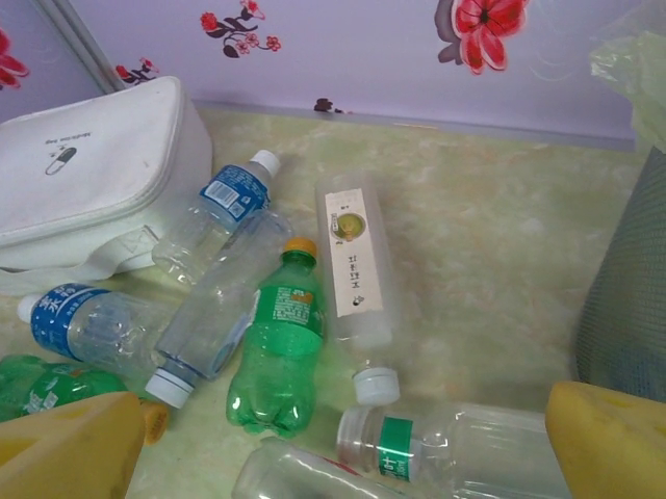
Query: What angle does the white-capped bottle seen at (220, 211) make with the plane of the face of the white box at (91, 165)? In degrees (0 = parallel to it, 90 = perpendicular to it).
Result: 0°.
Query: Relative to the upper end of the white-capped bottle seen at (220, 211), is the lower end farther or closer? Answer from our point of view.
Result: Closer.
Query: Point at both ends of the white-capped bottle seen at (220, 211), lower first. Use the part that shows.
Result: (167, 273) and (271, 152)
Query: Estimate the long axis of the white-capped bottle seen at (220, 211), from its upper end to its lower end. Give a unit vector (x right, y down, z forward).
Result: [-0.50, 0.76, -0.42]
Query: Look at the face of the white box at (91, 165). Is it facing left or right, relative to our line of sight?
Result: Left.
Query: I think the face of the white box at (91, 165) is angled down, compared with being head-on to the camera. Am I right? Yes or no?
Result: No.
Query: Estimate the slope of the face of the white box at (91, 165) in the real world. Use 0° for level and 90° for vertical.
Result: 0°.
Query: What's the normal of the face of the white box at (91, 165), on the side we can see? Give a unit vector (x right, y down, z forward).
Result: [-0.20, -0.58, -0.79]
